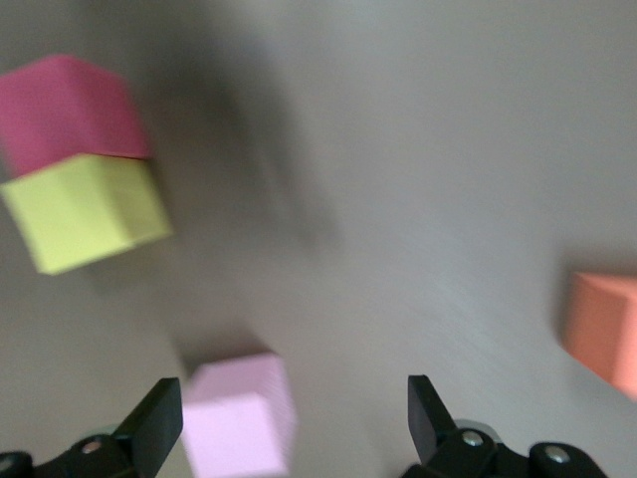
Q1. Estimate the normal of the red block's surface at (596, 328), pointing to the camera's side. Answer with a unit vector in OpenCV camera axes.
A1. x=-0.99, y=-0.06, z=0.08

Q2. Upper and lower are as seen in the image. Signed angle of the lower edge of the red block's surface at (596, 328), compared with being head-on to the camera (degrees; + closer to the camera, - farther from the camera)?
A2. 2

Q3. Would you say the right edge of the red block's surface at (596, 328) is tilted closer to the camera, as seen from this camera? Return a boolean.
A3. true

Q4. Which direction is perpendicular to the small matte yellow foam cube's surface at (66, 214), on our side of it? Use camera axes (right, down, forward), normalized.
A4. x=-0.01, y=0.14, z=-0.99

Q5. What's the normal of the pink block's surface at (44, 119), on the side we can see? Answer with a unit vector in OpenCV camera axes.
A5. x=-0.04, y=0.14, z=-0.99

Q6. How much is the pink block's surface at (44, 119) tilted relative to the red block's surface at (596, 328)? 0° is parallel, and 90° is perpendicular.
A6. 87°

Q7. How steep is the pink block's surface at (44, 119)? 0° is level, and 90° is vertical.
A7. 1°

